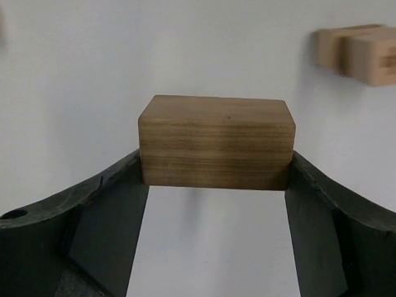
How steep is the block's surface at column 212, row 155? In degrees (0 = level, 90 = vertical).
9 degrees
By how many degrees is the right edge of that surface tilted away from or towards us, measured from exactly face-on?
towards by 4 degrees
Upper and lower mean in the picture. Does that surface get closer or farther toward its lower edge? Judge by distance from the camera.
farther
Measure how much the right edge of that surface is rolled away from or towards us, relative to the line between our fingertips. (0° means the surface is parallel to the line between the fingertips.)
0 degrees
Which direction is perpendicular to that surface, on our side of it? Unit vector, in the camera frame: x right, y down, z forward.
(-0.10, 0.49, -0.87)
